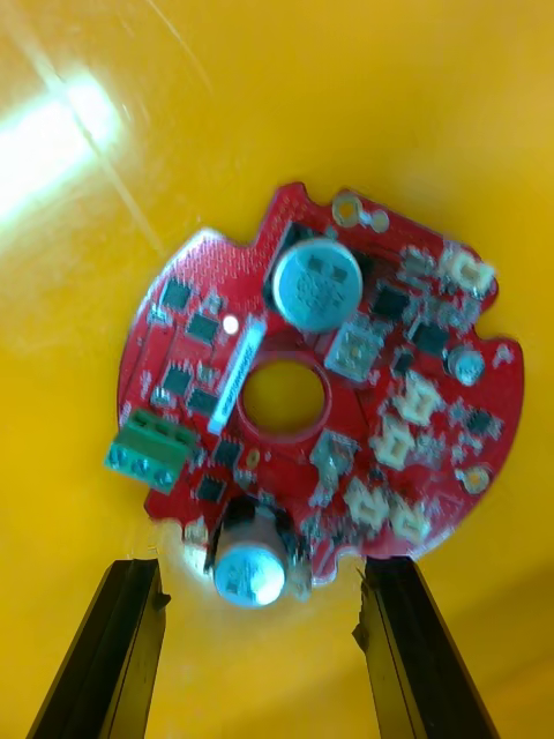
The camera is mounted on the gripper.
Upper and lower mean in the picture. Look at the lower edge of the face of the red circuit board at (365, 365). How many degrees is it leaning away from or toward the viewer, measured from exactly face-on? Away by 17°
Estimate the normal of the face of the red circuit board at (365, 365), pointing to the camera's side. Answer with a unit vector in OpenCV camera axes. [-0.03, 0.29, -0.96]
